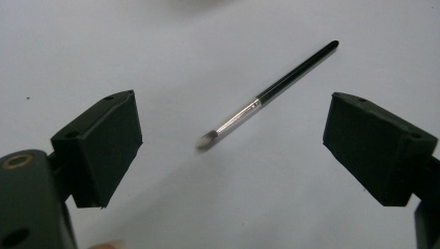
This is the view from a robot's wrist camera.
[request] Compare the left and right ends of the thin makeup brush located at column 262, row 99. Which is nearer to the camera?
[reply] Left
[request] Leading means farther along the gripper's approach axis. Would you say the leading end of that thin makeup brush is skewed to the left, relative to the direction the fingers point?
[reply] No
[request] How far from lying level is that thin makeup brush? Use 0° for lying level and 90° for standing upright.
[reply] 2 deg
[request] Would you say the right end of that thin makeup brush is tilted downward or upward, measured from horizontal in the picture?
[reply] Up
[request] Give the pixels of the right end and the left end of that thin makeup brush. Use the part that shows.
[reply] column 338, row 42 and column 197, row 147
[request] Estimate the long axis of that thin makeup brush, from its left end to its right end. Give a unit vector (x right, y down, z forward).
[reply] x=0.76, y=-0.56, z=0.33
